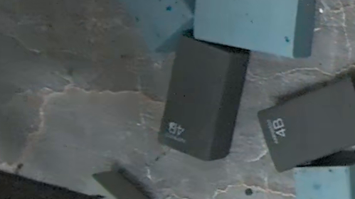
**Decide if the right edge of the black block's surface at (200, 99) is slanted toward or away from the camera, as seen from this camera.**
Toward

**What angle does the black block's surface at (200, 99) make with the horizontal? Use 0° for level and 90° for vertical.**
0 deg

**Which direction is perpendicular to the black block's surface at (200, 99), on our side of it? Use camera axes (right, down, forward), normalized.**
(-0.76, 0.09, -0.65)

